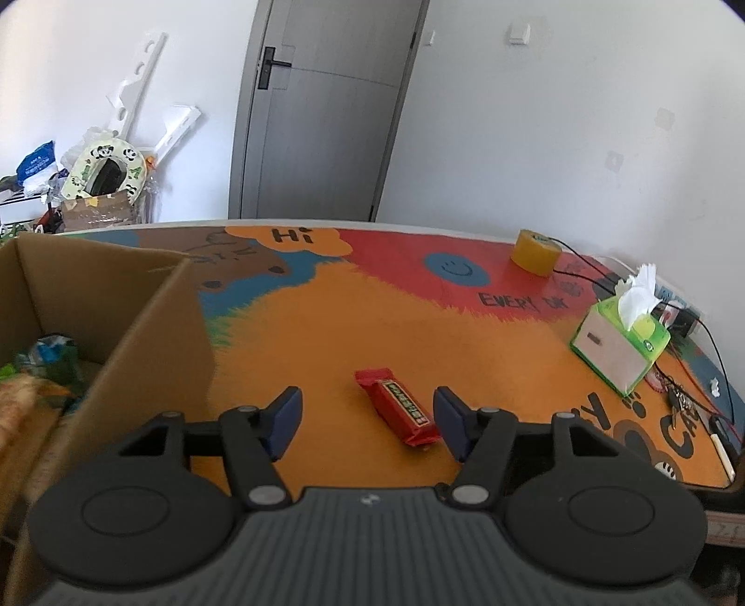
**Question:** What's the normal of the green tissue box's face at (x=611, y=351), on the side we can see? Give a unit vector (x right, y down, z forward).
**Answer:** (-0.85, 0.15, -0.51)

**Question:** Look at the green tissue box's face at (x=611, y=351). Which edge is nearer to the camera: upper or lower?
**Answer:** upper

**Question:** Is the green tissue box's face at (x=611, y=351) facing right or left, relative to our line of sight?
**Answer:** left

